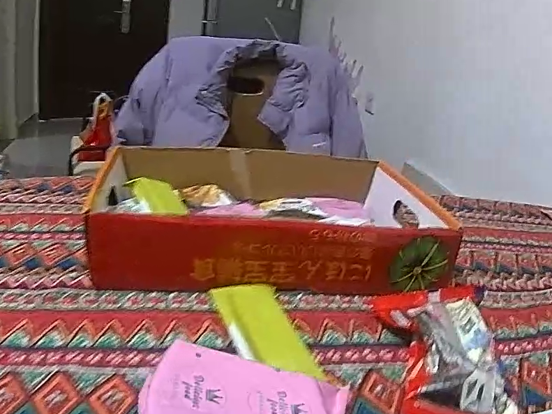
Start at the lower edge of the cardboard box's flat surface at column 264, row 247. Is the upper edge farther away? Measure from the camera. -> no
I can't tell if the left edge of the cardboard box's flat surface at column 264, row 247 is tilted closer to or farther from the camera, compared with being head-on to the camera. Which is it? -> closer to the camera
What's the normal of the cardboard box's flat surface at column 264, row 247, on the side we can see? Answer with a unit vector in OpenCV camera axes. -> x=0.16, y=0.37, z=-0.91
